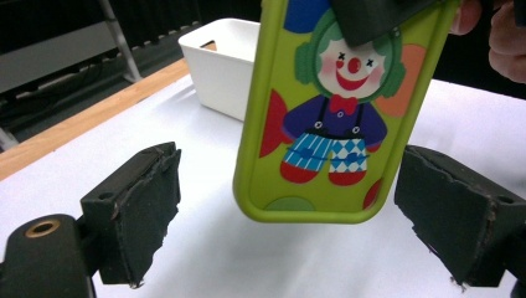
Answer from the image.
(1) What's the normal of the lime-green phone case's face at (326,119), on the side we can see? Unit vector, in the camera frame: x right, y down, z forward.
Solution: x=0.22, y=0.35, z=-0.91
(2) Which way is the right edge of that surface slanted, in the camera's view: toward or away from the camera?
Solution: Away
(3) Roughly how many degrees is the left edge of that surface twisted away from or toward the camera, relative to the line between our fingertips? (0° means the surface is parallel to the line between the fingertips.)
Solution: 13° toward
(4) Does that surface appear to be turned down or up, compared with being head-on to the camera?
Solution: Down
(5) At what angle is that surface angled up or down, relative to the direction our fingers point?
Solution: 4° down
